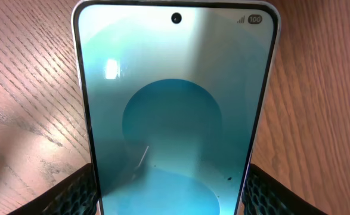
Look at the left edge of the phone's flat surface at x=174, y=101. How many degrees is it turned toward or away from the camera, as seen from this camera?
Toward the camera by 2 degrees.

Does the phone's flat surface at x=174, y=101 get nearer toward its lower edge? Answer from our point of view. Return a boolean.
False

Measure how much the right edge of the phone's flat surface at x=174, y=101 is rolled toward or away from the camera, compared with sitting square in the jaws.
0 degrees.

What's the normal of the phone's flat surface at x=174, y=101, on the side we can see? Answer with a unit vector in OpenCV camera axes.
(0.03, 0.38, -0.93)

